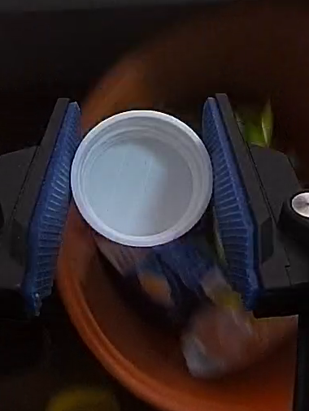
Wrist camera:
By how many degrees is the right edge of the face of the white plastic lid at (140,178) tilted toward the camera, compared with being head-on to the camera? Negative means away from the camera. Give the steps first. Normal (right, down, forward): x=-0.01, y=0.13, z=-0.99
Result: 2
